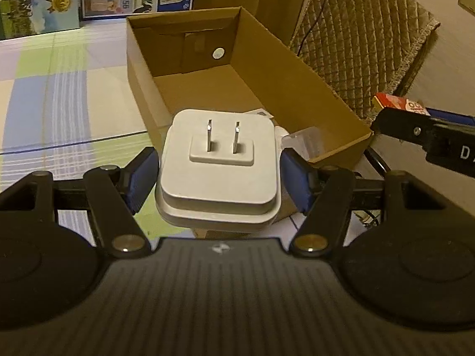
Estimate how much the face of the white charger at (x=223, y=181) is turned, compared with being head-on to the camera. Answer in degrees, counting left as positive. -1
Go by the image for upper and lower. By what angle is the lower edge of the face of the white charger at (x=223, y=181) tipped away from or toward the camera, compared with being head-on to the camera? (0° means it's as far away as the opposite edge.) toward by 30°
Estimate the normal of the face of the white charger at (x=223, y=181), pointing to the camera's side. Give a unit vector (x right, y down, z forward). (0.05, -0.51, -0.86)
